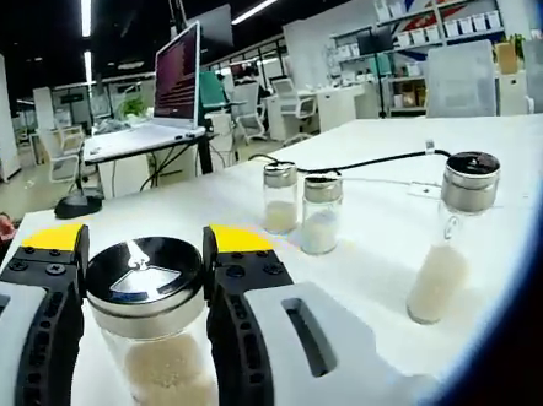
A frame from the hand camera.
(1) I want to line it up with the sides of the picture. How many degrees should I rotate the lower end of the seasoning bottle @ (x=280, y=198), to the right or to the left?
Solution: turn it 1 degree left
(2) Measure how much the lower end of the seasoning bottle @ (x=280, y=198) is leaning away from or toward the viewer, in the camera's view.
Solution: 26 degrees away
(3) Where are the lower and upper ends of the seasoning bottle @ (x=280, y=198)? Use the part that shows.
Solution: (x=279, y=233) and (x=278, y=163)
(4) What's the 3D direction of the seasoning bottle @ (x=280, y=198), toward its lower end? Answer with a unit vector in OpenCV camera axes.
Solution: (0.05, 0.89, 0.44)
